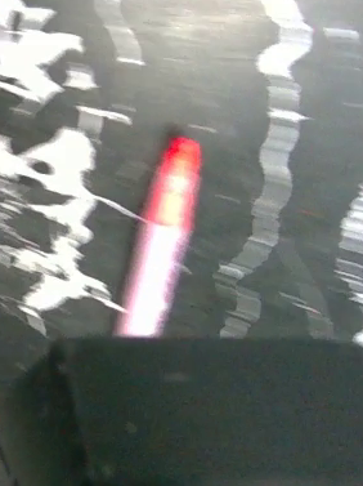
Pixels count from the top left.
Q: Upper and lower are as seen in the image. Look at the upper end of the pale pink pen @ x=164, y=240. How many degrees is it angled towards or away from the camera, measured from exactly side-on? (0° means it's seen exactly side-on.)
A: 37 deg towards the camera
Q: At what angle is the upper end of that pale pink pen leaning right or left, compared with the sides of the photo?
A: 14 deg right
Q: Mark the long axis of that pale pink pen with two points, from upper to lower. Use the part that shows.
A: x=188, y=138 and x=138, y=341
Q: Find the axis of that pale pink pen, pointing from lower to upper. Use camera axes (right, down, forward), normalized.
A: x=0.20, y=-0.79, z=-0.58
